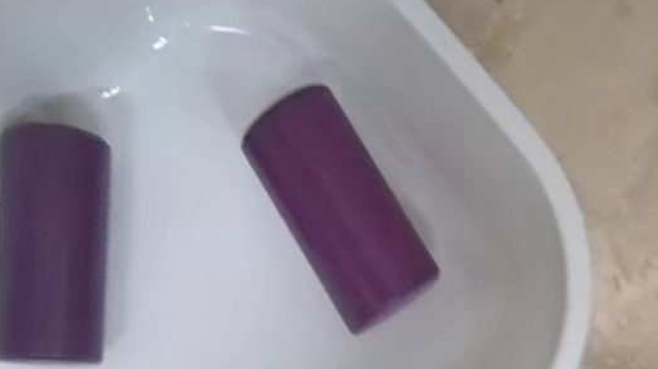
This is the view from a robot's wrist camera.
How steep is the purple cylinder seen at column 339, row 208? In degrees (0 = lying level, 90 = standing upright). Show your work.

Ends: lower column 395, row 311; upper column 280, row 101
Axis, upper to lower (right, down, forward): [0.50, 0.84, -0.22]
Up: [-0.07, -0.23, -0.97]
Result: 1°.

